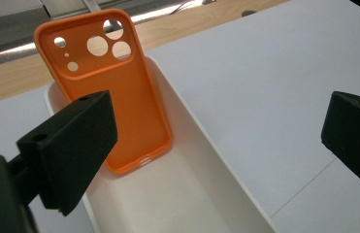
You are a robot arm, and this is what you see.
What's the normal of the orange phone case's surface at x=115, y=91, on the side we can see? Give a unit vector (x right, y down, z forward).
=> (0.37, 0.36, -0.86)
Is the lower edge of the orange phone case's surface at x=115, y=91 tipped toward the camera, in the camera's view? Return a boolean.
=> False
